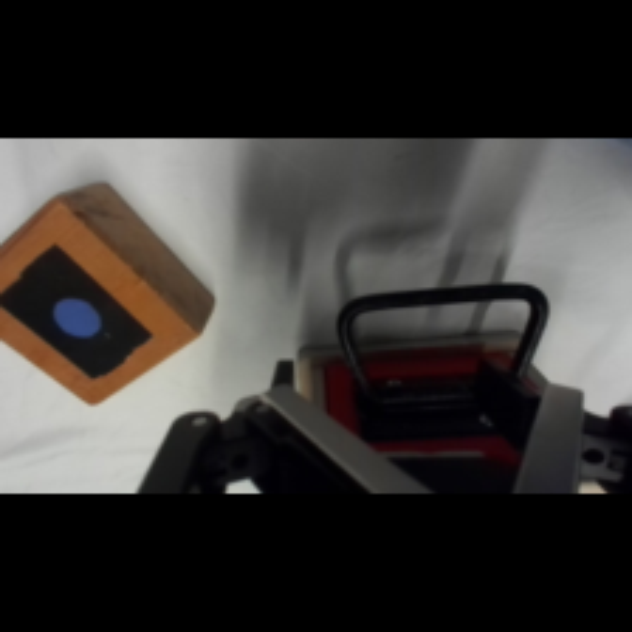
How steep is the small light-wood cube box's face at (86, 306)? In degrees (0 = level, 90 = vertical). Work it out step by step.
Normal (right, down, forward): [0.03, 0.45, -0.89]
Up: [0.03, 0.46, -0.89]
Result: 0 deg
